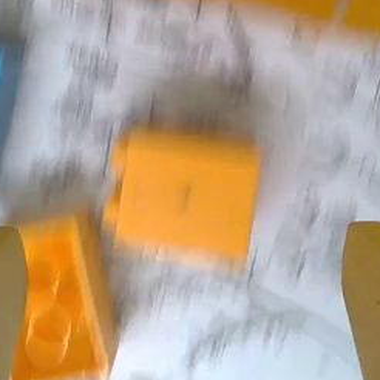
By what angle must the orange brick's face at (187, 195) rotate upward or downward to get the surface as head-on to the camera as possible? turn it upward by 14°
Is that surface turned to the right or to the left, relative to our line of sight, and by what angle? to the left by 3°
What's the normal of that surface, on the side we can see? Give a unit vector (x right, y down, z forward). x=-0.05, y=0.23, z=-0.97
